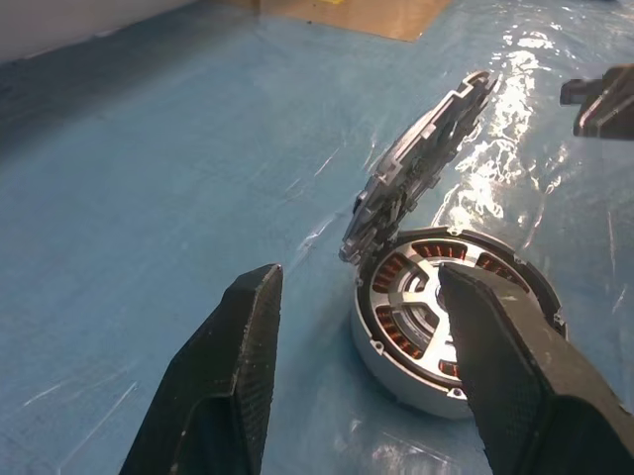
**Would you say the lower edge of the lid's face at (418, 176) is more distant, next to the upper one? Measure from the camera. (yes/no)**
yes

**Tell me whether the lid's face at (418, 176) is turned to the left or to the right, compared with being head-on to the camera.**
to the right

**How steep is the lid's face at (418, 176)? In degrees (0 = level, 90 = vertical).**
83°

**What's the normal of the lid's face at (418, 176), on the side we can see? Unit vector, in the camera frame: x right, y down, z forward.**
[0.65, 0.62, -0.43]

